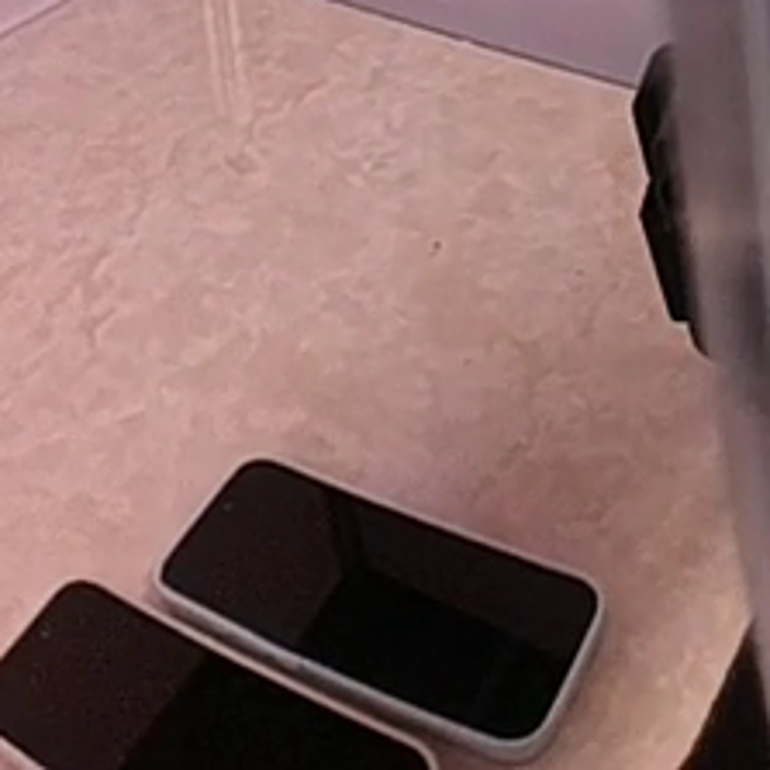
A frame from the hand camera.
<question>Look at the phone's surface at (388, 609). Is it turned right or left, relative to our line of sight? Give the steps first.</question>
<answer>Normal (right, down, forward): (-0.11, -0.72, -0.69)
Result: Left.</answer>
